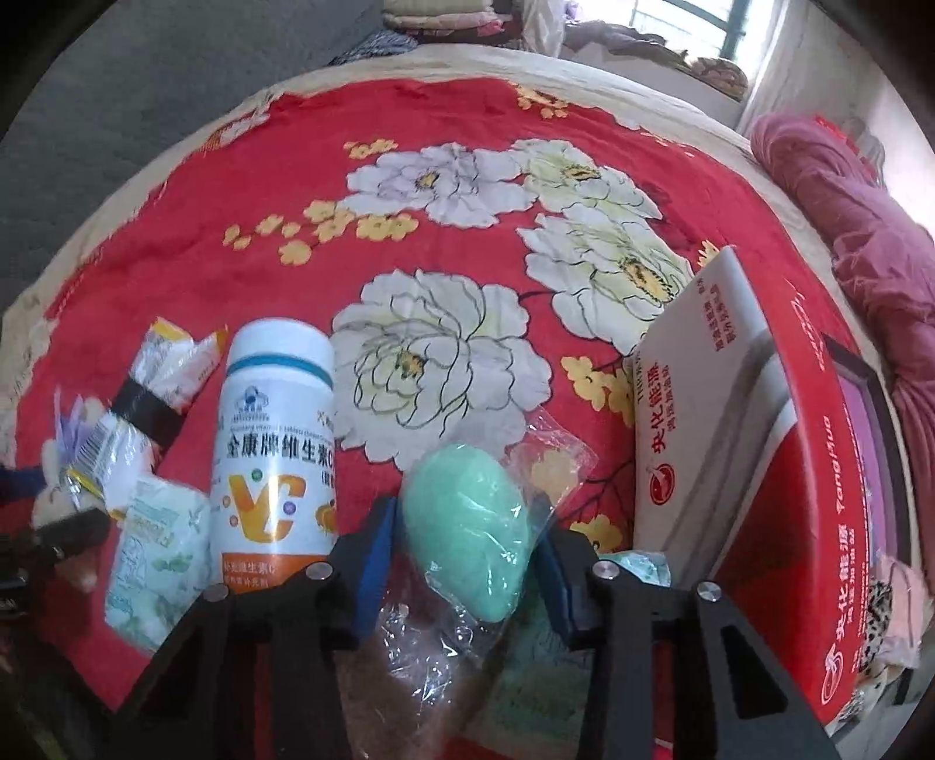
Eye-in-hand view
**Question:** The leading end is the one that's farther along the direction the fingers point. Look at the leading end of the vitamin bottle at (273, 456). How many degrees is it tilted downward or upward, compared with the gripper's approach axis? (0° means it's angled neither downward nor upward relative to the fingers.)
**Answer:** 51° up.

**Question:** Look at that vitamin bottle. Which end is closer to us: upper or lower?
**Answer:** Lower.

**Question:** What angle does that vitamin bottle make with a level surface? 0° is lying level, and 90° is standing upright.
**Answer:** 2°.

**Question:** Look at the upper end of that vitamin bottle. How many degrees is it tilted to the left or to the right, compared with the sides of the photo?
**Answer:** 1° right.

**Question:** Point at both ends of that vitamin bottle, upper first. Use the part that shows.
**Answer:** (285, 318) and (281, 594)

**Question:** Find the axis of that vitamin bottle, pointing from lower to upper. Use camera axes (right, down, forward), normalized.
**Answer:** [-0.17, -0.87, 0.47]

